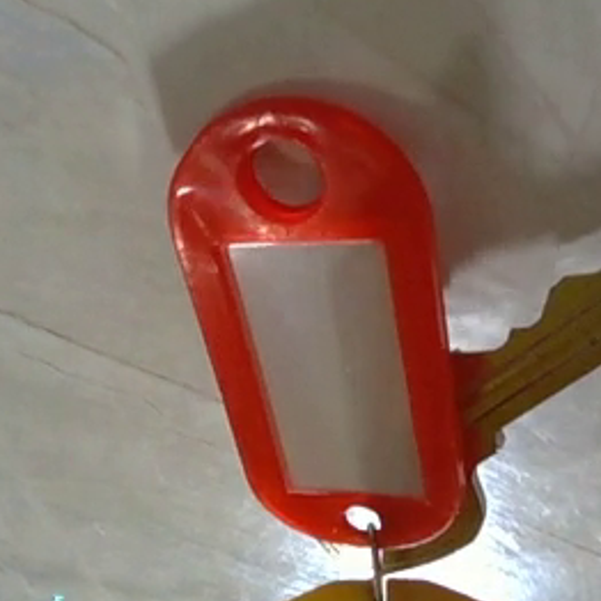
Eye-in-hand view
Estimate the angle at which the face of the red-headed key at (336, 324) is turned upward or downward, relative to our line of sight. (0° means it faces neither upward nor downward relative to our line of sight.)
Down by 42°
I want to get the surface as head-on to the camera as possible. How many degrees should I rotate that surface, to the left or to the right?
Turn it right by 11°
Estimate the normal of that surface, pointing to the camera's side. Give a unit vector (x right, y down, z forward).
[-0.17, 0.64, -0.75]
